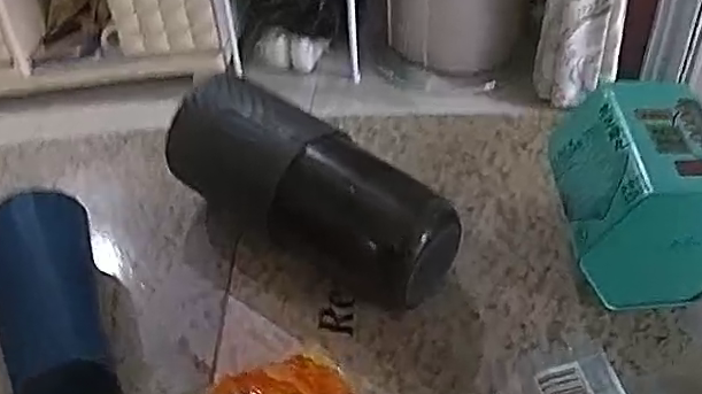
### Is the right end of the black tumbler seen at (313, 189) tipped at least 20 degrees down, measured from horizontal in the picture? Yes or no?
Yes.

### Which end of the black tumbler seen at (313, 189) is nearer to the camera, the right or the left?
The right end.

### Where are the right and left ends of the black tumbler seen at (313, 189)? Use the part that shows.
(446, 276) and (180, 104)

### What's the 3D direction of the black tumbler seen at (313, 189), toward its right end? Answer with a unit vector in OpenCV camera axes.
[0.77, 0.49, -0.40]

